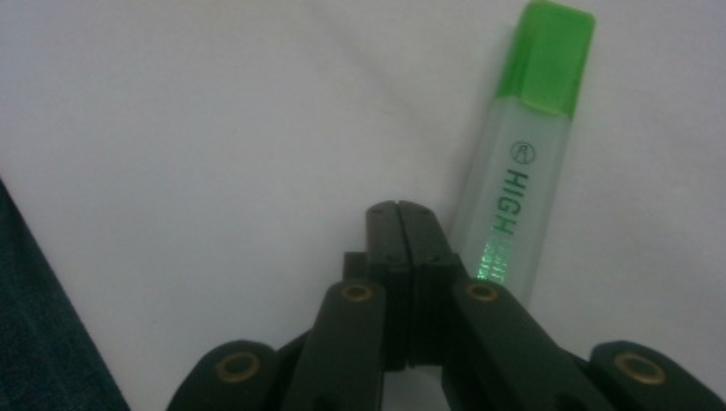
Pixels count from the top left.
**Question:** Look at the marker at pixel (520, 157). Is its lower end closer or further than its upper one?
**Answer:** closer

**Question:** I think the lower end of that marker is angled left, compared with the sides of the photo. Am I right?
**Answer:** yes

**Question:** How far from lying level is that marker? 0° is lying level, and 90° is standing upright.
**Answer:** 6 deg

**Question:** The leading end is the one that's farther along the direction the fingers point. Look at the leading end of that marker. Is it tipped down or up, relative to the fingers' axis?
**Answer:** up

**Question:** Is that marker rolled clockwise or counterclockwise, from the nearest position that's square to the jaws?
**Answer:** clockwise

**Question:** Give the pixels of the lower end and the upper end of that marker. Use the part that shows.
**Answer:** (482, 290) and (562, 2)

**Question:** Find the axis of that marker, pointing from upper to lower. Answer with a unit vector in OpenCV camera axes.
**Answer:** [-0.31, 0.94, -0.13]

